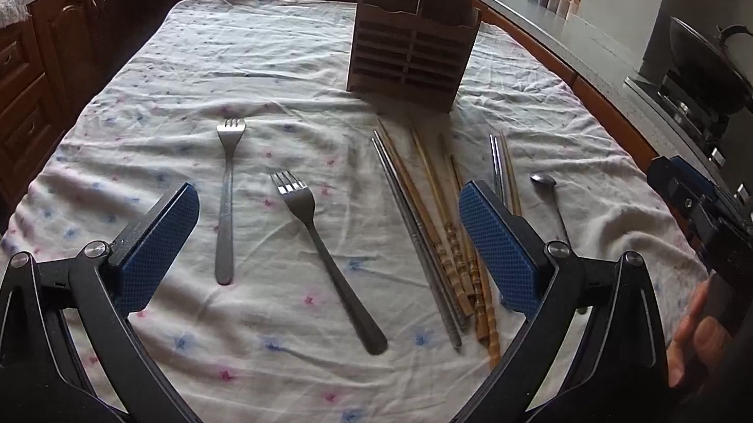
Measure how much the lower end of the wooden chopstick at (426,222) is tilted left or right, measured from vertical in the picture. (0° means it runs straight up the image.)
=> right by 25 degrees
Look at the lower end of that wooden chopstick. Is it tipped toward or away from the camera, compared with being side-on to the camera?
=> toward
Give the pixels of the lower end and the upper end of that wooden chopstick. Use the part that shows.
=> (471,324) and (378,120)
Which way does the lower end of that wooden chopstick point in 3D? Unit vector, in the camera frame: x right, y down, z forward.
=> (0.28, 0.79, -0.54)
